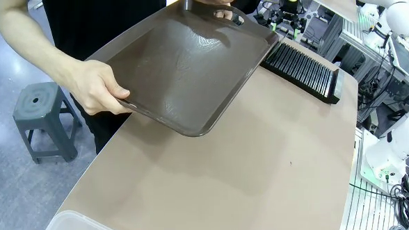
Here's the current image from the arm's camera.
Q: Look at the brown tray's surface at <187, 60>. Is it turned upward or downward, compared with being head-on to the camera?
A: upward
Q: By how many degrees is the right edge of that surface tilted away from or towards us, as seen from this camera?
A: away from us by 3 deg
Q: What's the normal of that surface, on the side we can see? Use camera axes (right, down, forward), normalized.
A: (0.09, -0.60, -0.79)
